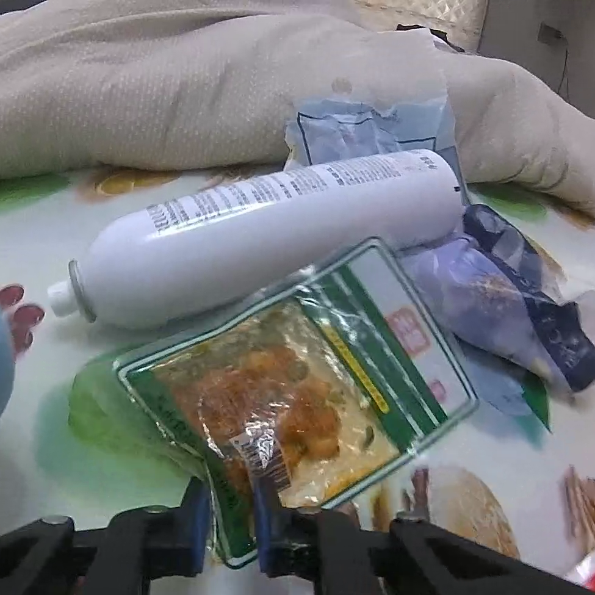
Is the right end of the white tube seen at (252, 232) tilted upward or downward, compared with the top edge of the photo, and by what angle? 18 degrees upward
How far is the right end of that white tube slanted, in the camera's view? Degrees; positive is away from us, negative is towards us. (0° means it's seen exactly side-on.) 22
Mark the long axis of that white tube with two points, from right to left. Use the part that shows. (456, 176) and (53, 309)
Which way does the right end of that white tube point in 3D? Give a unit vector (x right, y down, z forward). (0.88, -0.34, 0.34)
